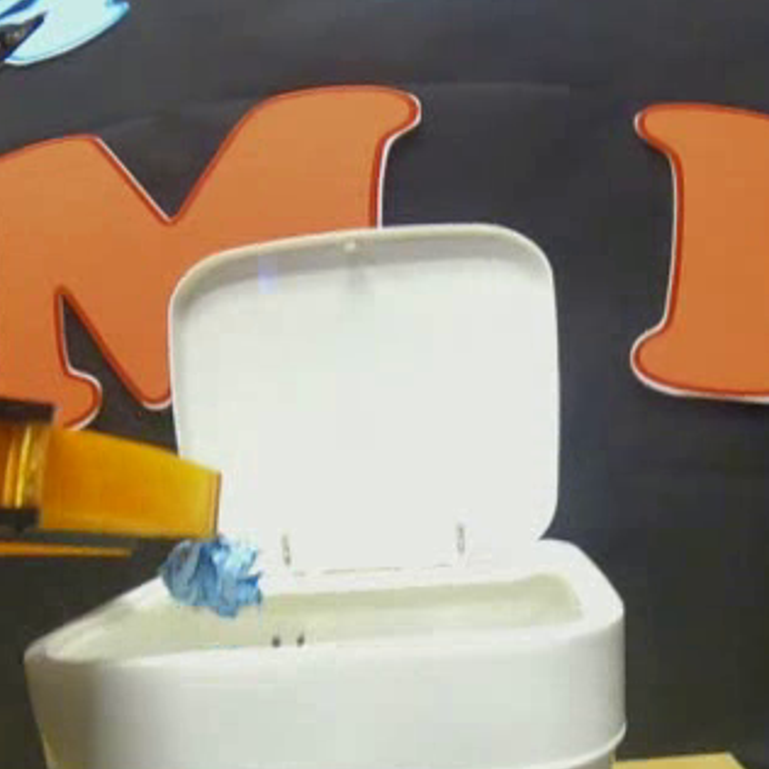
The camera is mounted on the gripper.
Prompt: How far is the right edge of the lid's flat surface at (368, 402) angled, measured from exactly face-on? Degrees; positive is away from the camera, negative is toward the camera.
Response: -9

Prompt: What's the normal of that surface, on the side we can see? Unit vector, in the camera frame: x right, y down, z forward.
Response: x=-0.14, y=-0.02, z=-0.99

